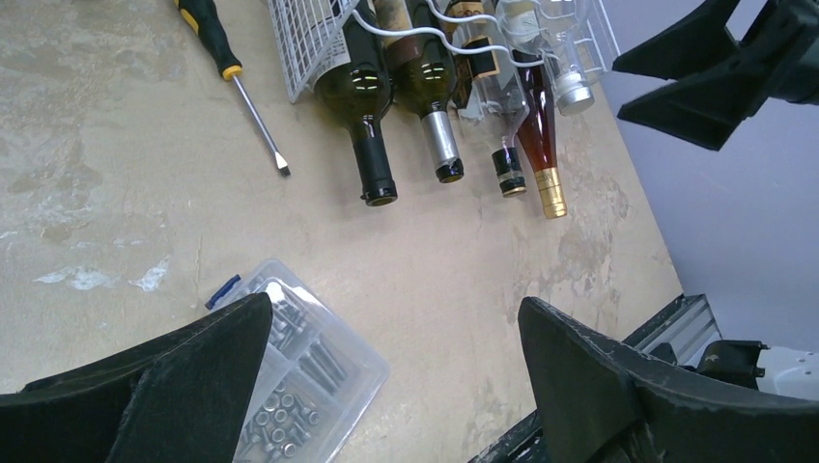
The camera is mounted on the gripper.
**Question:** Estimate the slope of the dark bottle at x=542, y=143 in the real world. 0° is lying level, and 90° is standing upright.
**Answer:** 11°

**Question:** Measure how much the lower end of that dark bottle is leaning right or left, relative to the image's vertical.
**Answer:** Right by 7°

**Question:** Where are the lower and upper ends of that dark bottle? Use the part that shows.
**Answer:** x=551, y=218 and x=533, y=64

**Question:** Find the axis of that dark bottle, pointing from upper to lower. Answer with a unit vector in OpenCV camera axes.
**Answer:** x=0.11, y=0.99, z=-0.02

